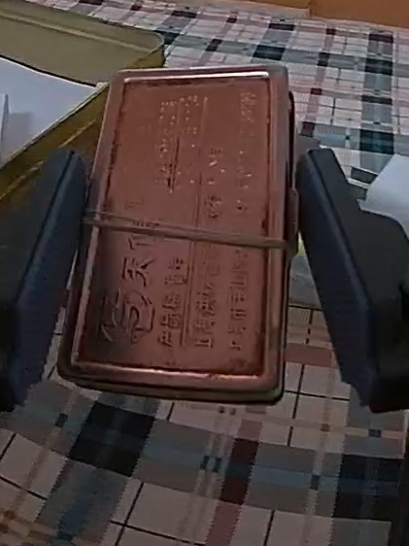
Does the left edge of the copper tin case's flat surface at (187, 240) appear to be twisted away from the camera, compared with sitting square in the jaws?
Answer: yes
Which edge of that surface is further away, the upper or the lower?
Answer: the upper edge
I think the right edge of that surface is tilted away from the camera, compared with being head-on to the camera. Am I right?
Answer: no
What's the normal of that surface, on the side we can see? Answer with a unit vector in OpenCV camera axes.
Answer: [-0.11, -0.26, -0.96]
